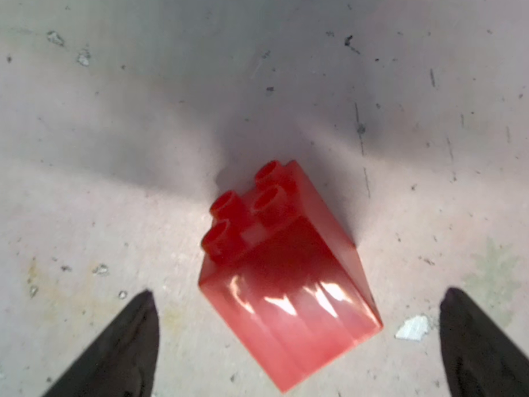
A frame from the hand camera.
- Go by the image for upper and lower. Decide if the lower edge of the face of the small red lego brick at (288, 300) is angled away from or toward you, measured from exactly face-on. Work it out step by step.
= Normal (right, down, forward): [-0.04, 0.45, -0.89]
Result: Away
